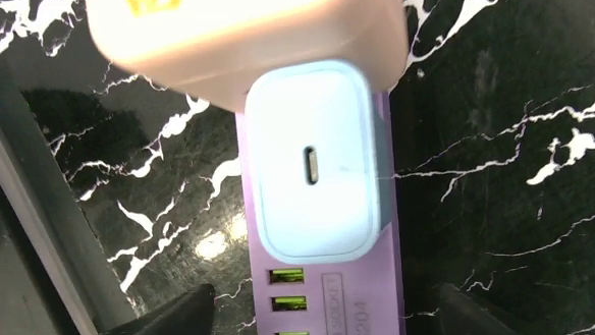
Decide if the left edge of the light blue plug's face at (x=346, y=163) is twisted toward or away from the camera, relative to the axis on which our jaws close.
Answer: away
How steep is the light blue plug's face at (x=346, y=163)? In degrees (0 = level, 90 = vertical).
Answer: 4°
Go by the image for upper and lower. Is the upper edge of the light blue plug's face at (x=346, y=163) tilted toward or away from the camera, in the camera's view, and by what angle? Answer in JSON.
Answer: {"direction": "away", "degrees": 6}
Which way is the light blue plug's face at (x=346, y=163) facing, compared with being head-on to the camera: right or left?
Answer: left
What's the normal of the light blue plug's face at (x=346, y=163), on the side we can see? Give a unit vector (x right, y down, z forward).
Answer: [-0.33, -0.10, -0.94]
